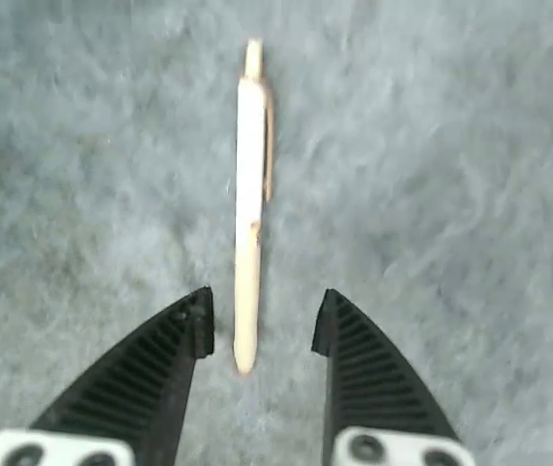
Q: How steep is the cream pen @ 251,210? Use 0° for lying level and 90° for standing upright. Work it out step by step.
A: Ends: upper 259,39; lower 243,374
Axis, lower to upper (right, down, forward): [0.06, -0.94, -0.34]
Up: [0.09, 0.34, -0.94]
Result: 0°
